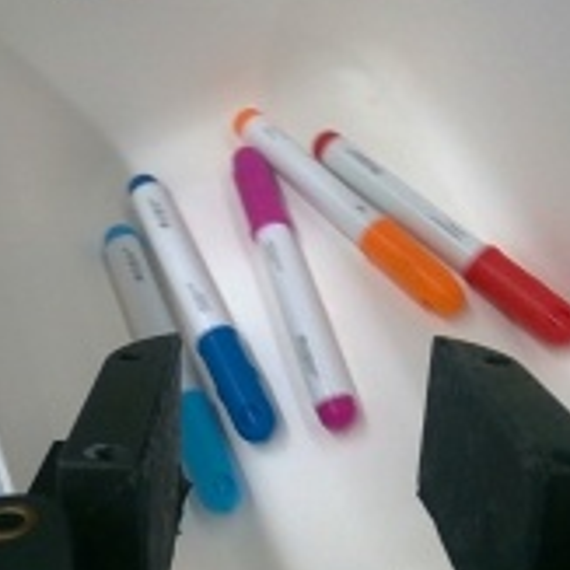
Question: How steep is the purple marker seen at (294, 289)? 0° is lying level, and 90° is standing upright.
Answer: 1°

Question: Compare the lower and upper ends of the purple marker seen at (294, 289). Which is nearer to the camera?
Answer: Lower

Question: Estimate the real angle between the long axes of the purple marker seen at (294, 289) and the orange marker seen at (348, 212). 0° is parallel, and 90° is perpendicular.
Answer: 22°

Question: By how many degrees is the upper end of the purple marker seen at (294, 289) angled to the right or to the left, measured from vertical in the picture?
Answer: 20° left

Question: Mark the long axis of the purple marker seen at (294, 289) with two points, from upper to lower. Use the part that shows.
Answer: (242, 148) and (345, 428)

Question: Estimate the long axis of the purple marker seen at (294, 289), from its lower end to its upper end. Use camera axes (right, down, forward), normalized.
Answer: [-0.30, -0.84, 0.46]

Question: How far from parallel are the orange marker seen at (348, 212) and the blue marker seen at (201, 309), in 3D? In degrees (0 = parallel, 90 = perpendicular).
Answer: 15°

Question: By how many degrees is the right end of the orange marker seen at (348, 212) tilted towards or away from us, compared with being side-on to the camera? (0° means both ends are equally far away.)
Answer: 28° towards

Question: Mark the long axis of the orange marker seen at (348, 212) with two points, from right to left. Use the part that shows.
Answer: (459, 309) and (237, 116)

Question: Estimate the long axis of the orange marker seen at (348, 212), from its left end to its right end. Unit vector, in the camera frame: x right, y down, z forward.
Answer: [0.63, 0.63, -0.45]

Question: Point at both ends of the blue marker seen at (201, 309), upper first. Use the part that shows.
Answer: (138, 176) and (263, 440)

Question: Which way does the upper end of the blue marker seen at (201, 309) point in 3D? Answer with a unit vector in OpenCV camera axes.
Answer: [-0.42, -0.77, 0.48]

